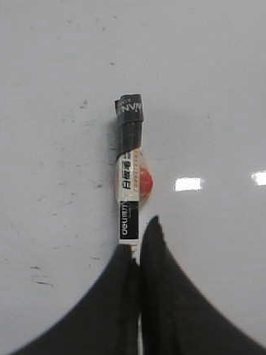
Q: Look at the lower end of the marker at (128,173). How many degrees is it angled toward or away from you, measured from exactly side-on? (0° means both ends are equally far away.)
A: Toward me by 9 deg.
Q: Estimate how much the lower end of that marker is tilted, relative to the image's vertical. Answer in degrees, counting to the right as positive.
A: 0
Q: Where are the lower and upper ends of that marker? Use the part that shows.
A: (128,252) and (129,94)
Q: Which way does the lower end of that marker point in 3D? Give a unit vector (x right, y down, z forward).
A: [-0.01, 0.99, -0.15]
